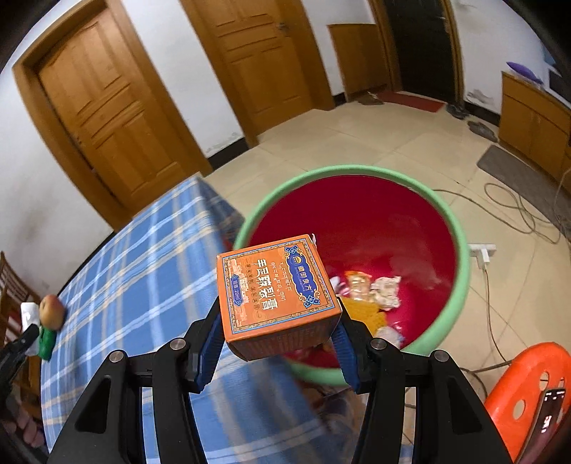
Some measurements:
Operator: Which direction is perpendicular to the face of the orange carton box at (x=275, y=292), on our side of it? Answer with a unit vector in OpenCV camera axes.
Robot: x=-0.01, y=-0.69, z=-0.72
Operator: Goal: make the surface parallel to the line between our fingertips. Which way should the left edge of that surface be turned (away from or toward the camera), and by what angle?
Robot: Turn it toward the camera by 2 deg
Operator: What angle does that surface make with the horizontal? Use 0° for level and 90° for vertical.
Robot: 16 deg
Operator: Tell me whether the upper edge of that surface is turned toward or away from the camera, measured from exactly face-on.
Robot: Away
